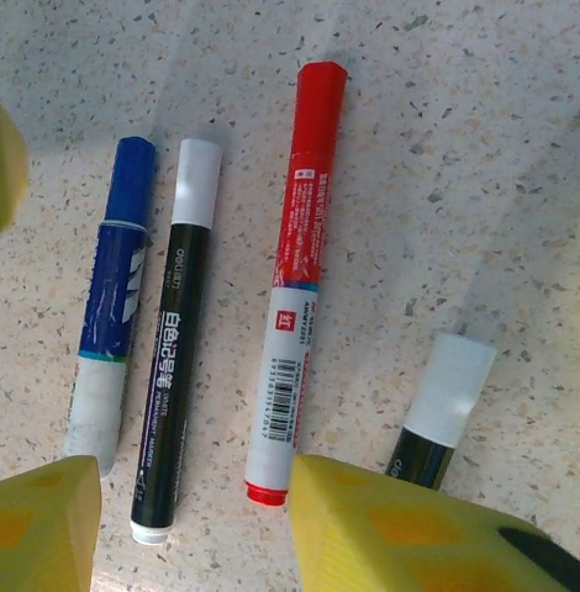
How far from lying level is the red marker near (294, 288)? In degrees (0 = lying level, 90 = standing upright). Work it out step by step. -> Ends: lower (264, 504); upper (323, 62)
Axis, upper to lower (right, down, forward): (-0.13, 0.99, -0.10)
Up: (-0.18, -0.10, -0.98)
Result: 1°
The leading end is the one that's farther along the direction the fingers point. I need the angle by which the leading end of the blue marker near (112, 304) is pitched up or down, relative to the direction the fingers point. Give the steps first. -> Ends: upper (137, 137); lower (87, 475)
Axis, lower to upper (right, down, forward): (0.12, -0.99, 0.11)
Fingers: (-0.18, -0.43, 0.88)
Result: 59° up
